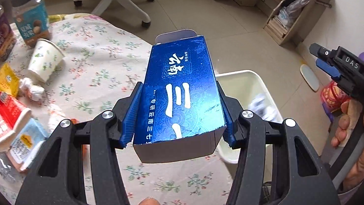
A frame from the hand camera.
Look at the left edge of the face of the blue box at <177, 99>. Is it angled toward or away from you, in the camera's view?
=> Away
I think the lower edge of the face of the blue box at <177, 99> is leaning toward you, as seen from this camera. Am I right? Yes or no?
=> Yes
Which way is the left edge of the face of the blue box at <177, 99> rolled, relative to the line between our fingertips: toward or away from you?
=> Away
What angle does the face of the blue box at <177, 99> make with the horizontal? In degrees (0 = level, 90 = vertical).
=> 26°
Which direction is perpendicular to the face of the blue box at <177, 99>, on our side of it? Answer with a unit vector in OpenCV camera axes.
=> (-0.16, -0.56, -0.81)
